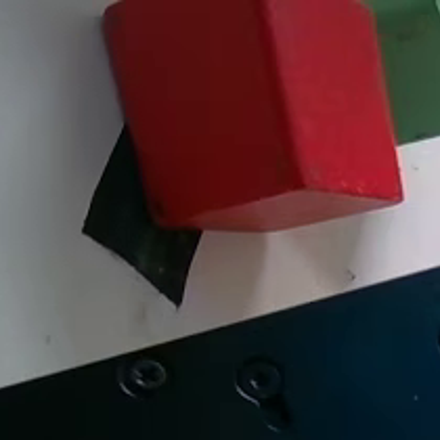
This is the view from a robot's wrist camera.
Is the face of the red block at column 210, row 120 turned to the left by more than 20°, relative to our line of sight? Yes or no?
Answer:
yes
